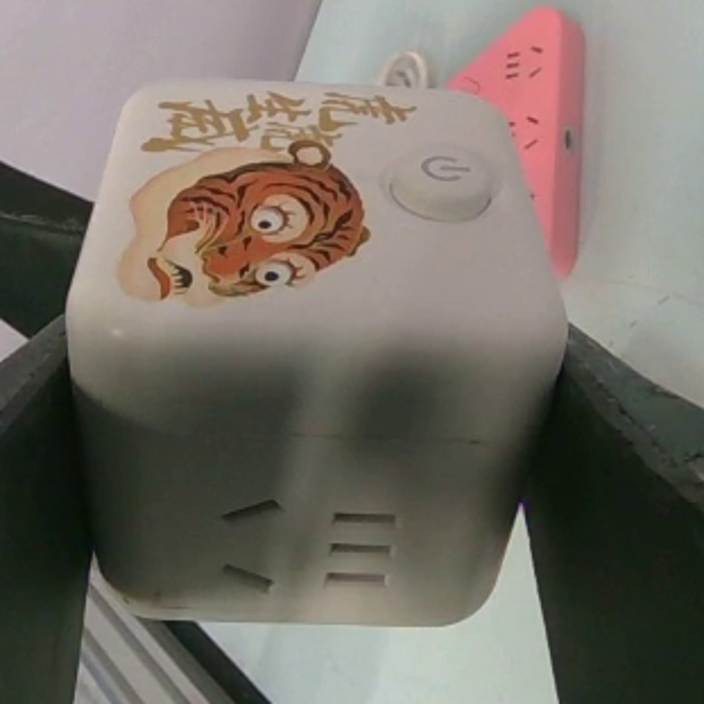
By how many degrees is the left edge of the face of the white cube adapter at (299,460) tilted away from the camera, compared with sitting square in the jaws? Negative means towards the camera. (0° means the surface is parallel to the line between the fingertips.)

-1

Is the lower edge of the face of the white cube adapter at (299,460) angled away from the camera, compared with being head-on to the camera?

Yes.

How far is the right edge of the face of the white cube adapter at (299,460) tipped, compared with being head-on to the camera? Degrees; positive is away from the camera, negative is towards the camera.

0

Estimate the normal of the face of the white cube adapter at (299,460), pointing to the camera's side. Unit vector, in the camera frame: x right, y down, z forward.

[0.04, 0.68, -0.74]

